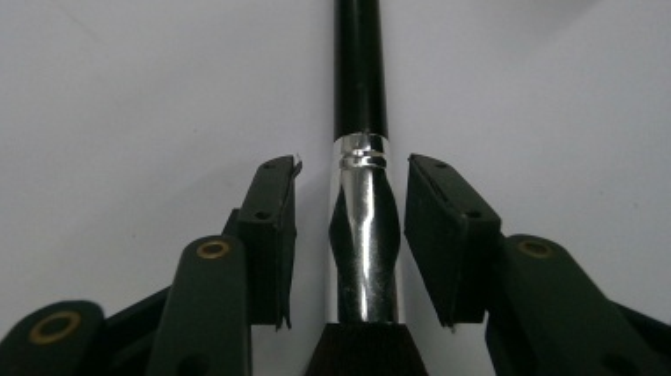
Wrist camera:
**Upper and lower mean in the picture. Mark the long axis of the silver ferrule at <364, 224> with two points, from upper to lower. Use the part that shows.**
<358, 133> and <370, 322>

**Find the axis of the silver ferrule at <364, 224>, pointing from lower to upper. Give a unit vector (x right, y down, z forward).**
x=-0.03, y=-0.93, z=0.36

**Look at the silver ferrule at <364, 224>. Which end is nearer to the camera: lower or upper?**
The lower end.

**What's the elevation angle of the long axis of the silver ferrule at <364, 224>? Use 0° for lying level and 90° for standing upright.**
3 deg.

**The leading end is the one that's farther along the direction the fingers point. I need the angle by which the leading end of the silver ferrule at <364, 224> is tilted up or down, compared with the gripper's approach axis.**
Up by 48 deg.

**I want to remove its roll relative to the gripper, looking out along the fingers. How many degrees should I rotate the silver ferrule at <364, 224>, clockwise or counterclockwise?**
0 deg.

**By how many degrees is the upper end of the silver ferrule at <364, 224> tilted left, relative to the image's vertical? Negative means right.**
3

